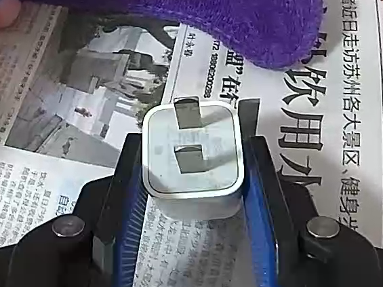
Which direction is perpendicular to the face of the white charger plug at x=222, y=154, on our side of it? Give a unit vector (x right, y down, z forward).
[-0.08, -0.26, -0.96]
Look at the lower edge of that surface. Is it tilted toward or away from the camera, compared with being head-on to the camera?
Toward
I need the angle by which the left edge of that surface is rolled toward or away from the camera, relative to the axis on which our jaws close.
Away by 4°
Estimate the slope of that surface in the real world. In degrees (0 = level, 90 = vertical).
8°
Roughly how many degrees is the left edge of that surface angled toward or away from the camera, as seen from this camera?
Away by 1°
